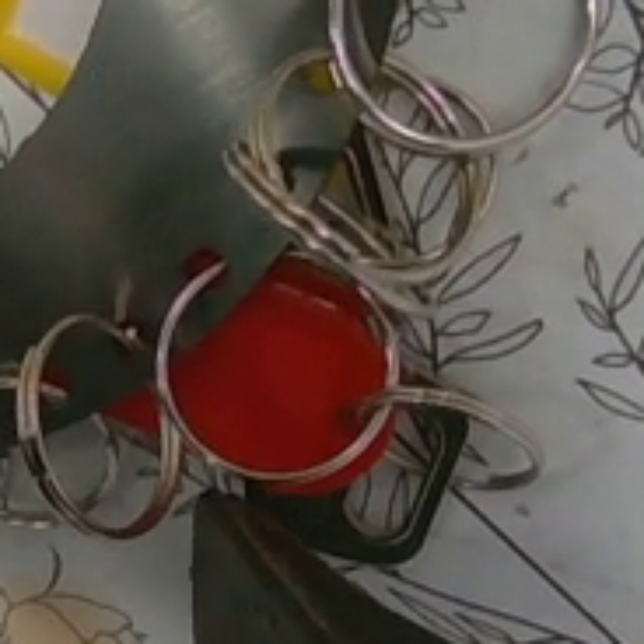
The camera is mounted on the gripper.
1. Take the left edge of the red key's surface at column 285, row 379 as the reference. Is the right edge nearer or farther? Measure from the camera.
Nearer
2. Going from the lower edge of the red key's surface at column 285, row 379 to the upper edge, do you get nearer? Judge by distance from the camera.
Yes
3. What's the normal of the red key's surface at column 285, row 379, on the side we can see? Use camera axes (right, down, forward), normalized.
[-0.21, 0.27, -0.94]
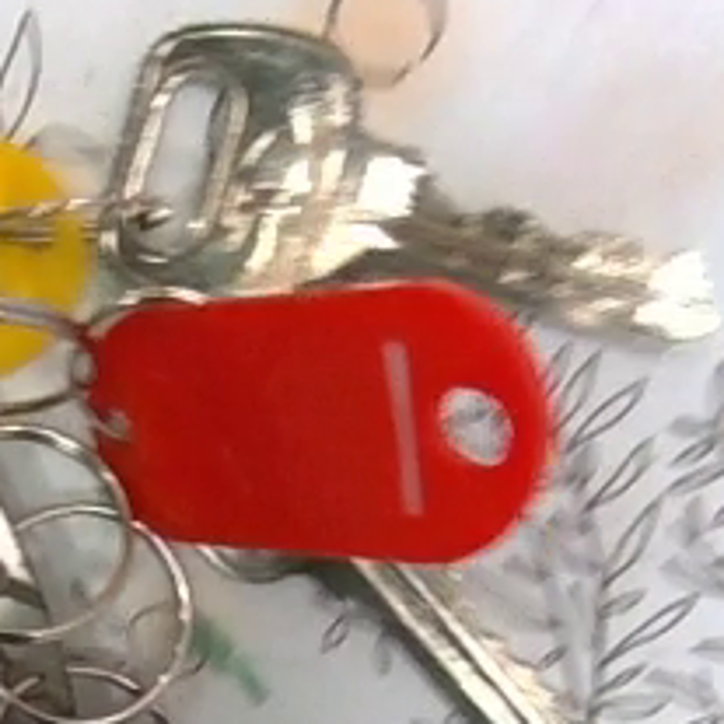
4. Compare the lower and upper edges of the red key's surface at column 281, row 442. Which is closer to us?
Upper
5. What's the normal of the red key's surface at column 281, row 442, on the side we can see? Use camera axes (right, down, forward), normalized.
[-0.50, 0.28, -0.82]
